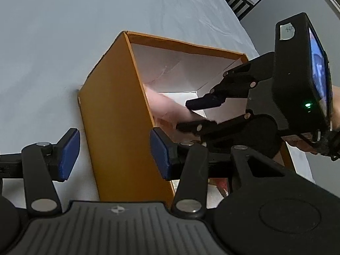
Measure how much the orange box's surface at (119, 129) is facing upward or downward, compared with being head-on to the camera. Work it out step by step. Normal (right, down, forward): x=-0.73, y=0.07, z=-0.68
Result: 6° downward
